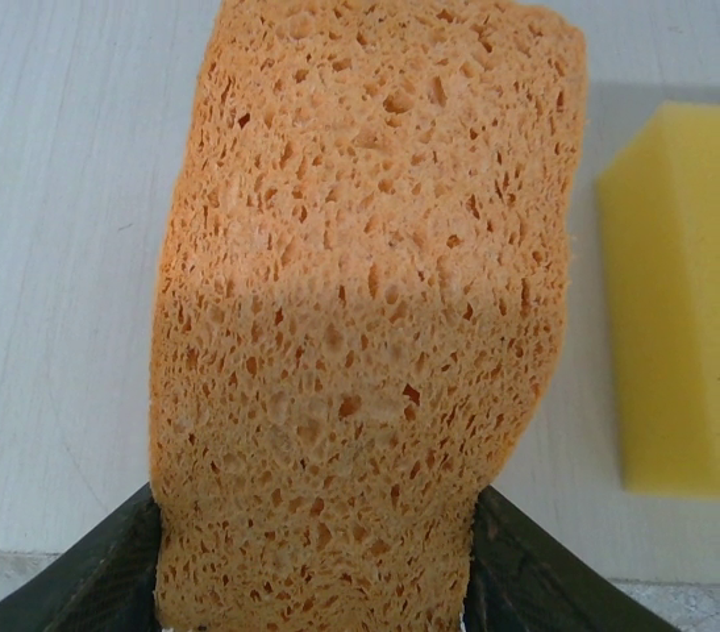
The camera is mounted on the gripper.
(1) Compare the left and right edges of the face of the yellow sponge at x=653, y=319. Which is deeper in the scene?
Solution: Left
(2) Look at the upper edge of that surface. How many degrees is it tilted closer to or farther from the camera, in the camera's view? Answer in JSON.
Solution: {"direction": "farther", "degrees": 7}
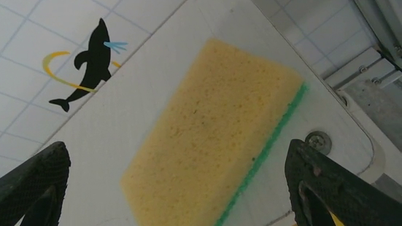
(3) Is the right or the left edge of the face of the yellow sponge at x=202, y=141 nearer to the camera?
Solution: Right
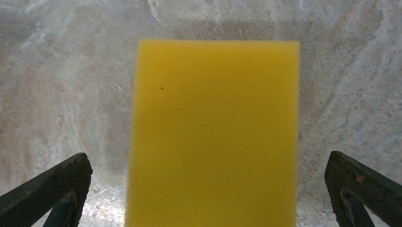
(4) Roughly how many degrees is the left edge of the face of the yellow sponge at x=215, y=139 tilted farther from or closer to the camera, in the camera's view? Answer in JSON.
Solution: {"direction": "farther", "degrees": 4}
